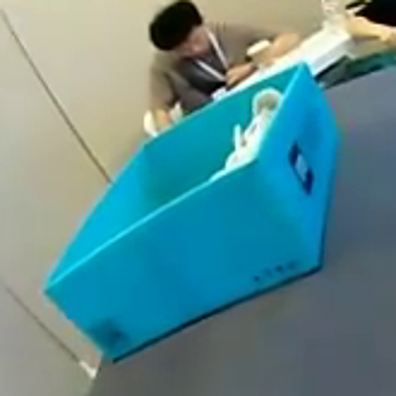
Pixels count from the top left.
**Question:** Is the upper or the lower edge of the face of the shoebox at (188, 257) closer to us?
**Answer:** upper

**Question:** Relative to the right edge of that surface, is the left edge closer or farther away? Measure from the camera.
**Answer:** farther away

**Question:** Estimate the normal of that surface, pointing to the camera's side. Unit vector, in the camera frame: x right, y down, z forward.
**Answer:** x=-0.22, y=0.51, z=-0.84

